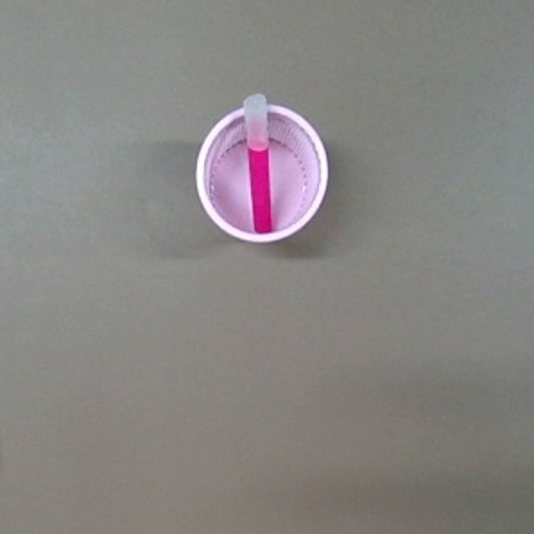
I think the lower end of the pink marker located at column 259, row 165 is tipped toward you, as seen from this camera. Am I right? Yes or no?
no

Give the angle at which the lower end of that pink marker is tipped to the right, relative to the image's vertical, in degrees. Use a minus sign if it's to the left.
3

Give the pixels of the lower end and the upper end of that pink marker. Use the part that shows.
column 263, row 232 and column 254, row 94

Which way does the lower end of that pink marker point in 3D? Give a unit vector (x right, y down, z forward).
(0.04, 0.61, 0.79)

